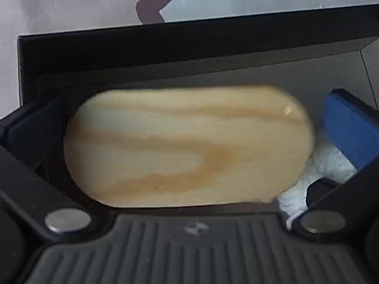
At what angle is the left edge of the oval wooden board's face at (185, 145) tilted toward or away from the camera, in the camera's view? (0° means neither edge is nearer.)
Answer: 1 deg away from the camera
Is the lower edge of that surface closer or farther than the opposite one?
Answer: Farther
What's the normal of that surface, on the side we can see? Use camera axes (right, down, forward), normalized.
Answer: (-0.01, 0.38, -0.93)
